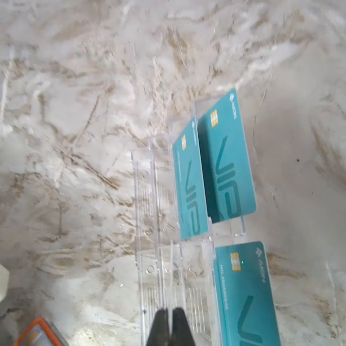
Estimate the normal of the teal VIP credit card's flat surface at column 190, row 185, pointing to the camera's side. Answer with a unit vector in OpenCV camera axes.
[-0.94, -0.03, -0.34]

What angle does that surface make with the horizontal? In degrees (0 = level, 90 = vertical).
61°

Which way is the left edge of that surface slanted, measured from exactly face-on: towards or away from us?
Away from us

